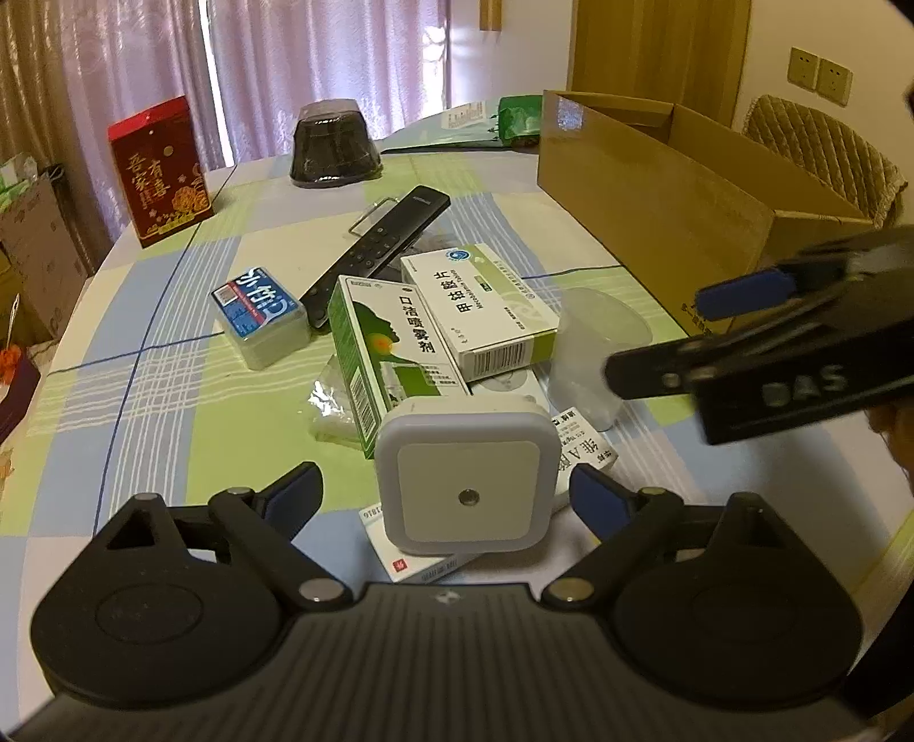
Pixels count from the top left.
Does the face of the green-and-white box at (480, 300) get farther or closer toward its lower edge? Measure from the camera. closer
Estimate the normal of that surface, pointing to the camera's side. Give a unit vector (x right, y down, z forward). x=0.01, y=-0.72, z=-0.69
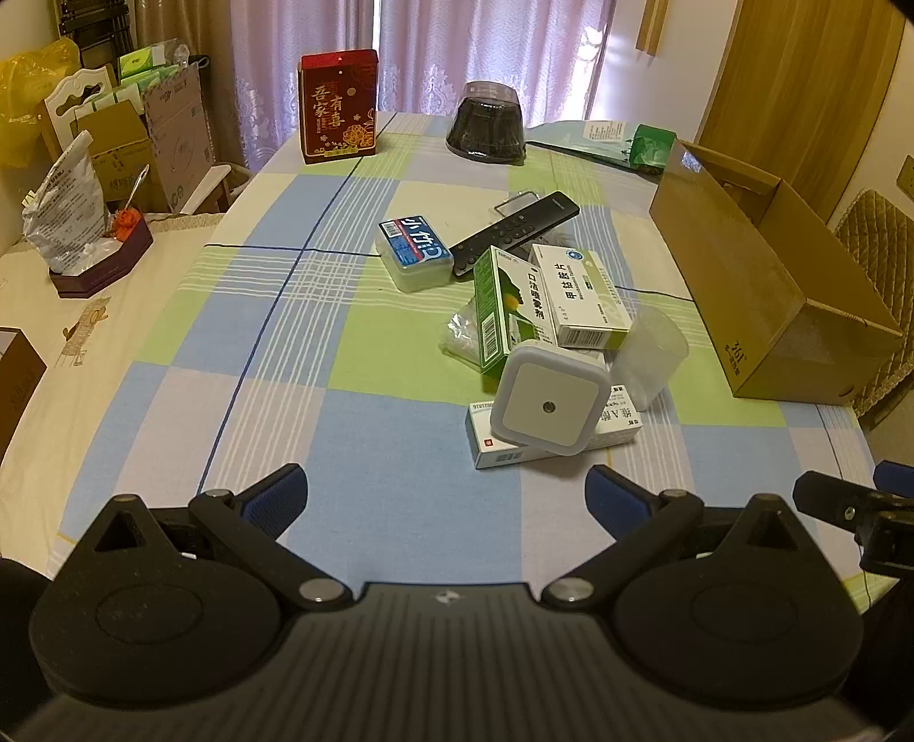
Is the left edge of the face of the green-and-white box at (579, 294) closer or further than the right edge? closer
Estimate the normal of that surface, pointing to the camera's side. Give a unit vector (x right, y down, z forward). x=0.11, y=-0.66, z=-0.75
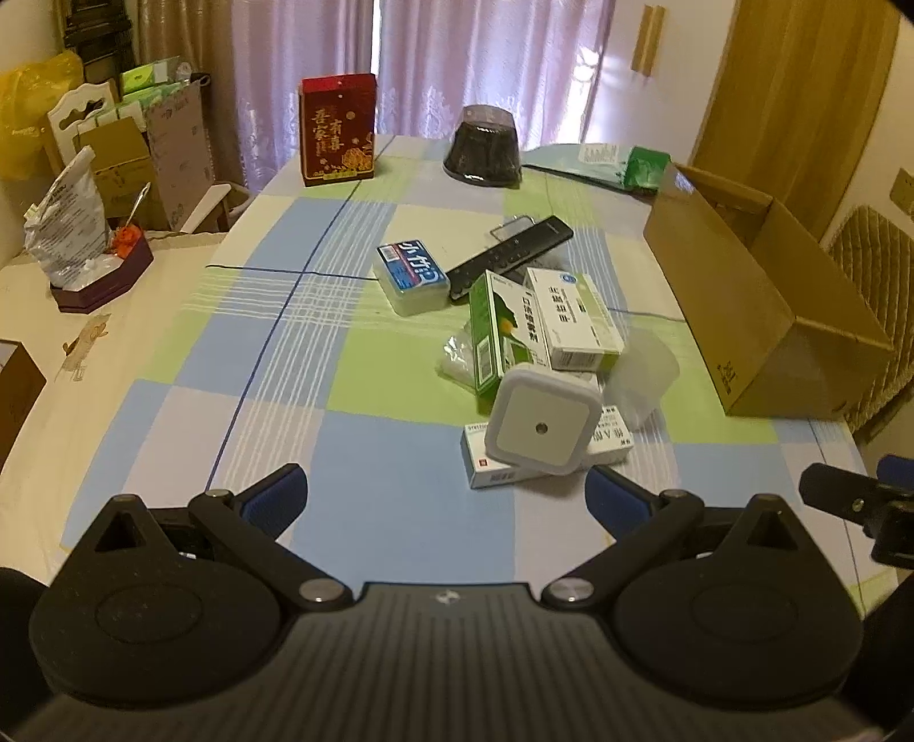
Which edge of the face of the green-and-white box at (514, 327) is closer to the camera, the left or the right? left
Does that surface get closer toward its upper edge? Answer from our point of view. no
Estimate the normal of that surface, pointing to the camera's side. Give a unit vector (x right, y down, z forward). x=0.51, y=-0.51, z=-0.69
